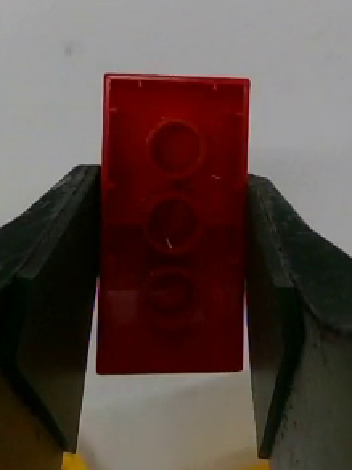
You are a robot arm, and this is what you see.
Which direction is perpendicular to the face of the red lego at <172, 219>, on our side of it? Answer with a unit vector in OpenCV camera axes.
x=0.09, y=0.09, z=-0.99

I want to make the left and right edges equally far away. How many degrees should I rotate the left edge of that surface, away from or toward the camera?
turn it 5 degrees away from the camera

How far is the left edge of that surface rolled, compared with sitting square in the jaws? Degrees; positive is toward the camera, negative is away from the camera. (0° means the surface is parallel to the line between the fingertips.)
7

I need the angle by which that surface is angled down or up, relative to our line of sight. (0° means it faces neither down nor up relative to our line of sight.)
4 degrees down

